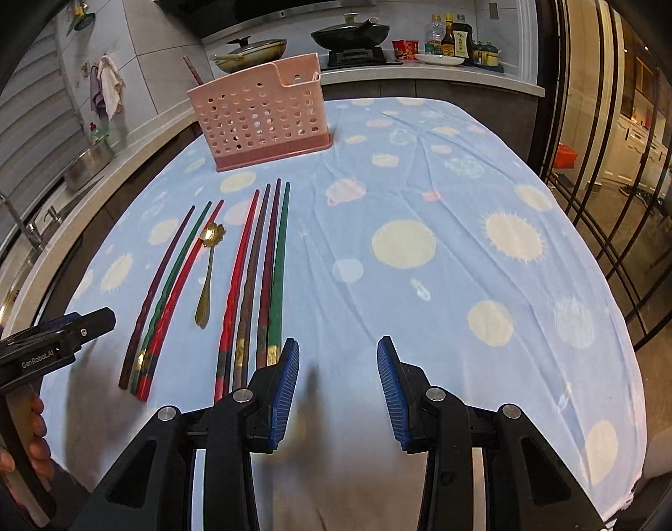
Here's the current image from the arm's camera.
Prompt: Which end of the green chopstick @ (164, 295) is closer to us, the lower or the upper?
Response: lower

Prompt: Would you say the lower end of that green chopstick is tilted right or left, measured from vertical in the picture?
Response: left

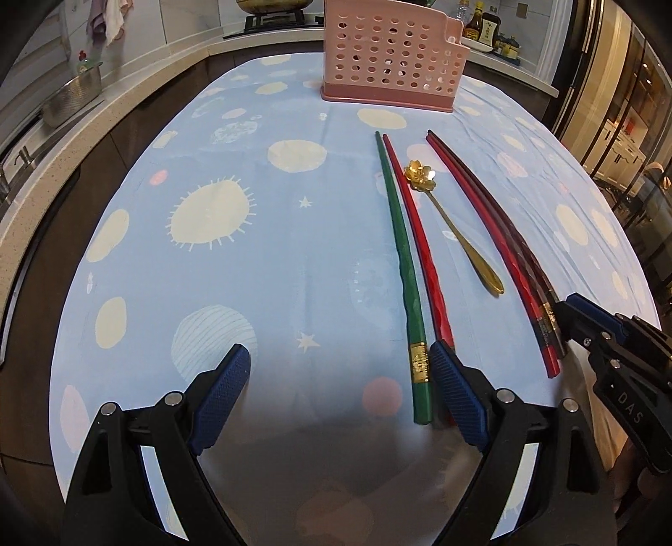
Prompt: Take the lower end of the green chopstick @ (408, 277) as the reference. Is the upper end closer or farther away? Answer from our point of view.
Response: farther away

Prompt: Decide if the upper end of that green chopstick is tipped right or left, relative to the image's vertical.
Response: left

